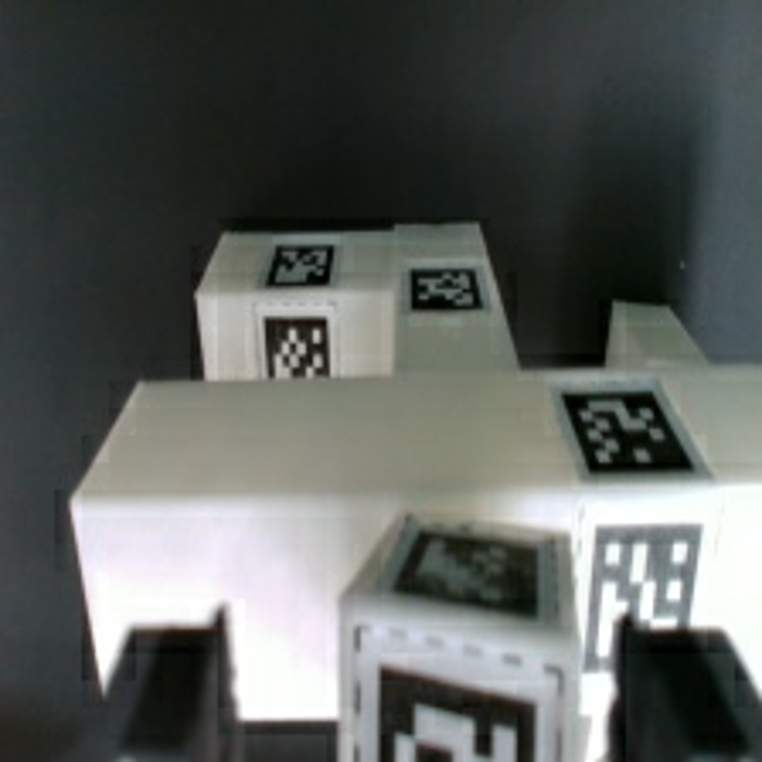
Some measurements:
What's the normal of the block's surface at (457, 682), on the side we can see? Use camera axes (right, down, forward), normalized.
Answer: (-0.27, 0.26, -0.93)
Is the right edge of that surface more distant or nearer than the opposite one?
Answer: Nearer
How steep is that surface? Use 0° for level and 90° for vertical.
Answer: 17°
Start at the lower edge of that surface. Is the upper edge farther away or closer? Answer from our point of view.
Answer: Closer
